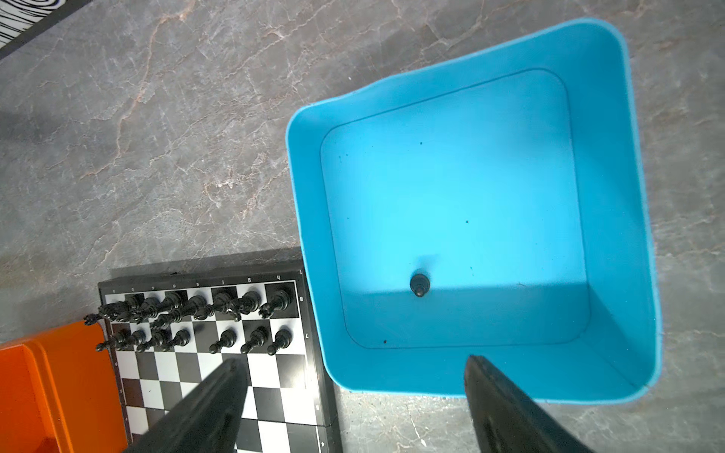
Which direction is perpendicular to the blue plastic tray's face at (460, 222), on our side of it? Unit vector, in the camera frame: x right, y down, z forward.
(-0.25, 0.09, -0.96)

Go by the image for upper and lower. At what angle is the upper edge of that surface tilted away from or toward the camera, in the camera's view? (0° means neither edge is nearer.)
5 degrees toward the camera

